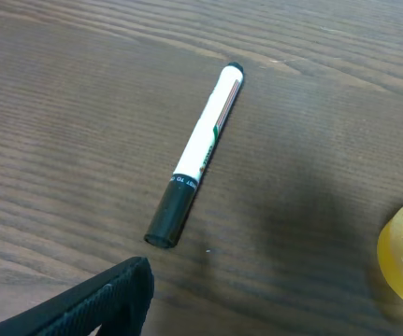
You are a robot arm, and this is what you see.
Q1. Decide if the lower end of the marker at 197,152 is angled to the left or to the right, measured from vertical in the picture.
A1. left

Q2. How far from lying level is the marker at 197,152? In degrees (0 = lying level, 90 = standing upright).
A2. 1 degree

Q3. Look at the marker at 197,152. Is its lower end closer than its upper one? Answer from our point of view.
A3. yes

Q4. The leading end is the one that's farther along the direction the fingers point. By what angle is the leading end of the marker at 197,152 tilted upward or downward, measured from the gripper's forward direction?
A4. 31 degrees up

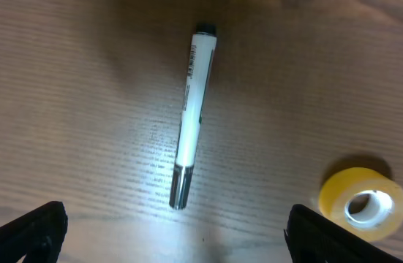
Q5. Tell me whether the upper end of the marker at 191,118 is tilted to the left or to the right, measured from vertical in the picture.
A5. right

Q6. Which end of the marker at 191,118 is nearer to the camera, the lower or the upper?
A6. upper

